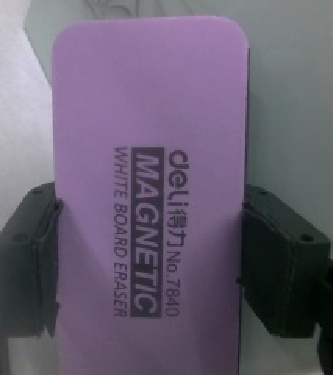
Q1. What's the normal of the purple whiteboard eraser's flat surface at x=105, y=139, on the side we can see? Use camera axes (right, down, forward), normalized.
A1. x=0.06, y=0.10, z=-0.99

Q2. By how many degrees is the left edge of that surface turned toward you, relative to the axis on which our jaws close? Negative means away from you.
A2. -5

